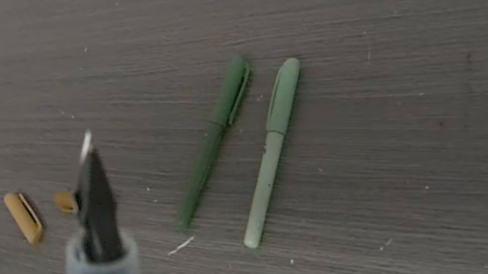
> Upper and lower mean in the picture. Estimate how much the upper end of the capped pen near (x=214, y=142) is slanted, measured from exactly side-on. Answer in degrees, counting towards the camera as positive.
-15
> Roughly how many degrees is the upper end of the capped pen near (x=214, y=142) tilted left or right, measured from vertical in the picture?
right by 21 degrees
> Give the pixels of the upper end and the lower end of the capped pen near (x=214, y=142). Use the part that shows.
(x=246, y=56) and (x=181, y=229)
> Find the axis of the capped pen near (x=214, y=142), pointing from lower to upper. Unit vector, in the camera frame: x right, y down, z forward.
[0.35, -0.90, 0.28]
